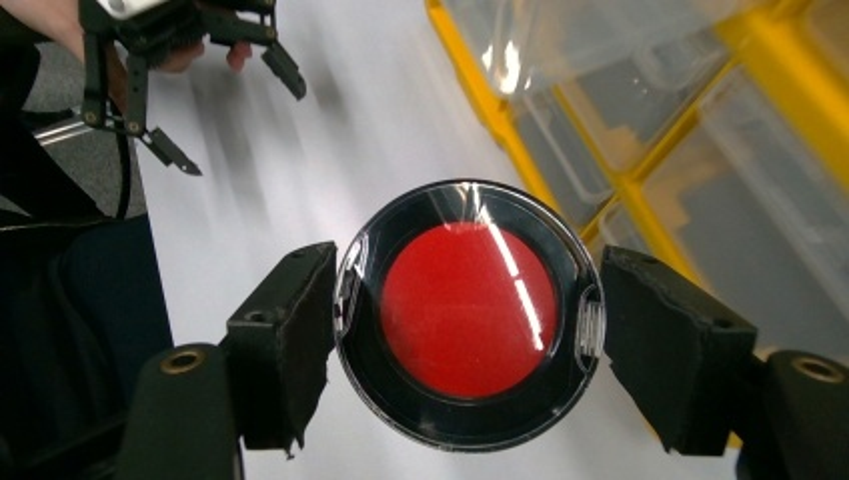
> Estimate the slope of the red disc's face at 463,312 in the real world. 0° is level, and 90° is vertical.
5°
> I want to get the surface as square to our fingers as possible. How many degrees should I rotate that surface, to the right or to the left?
turn it to the right by 1°
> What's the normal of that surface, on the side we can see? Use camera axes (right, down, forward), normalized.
x=-0.01, y=-0.26, z=-0.97
